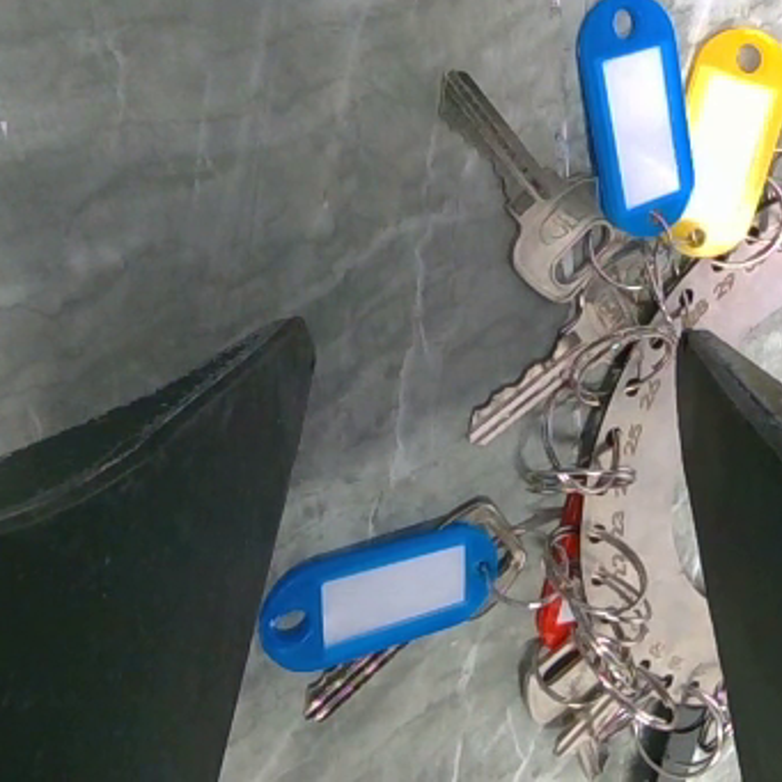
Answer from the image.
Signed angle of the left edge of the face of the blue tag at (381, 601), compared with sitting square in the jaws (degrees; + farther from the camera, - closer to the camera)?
-31

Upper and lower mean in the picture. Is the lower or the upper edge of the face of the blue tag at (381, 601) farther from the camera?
the lower edge

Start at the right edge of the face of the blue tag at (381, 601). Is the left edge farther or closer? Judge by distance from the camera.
closer

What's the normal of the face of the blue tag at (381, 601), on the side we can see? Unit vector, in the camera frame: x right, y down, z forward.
x=0.39, y=0.35, z=-0.85

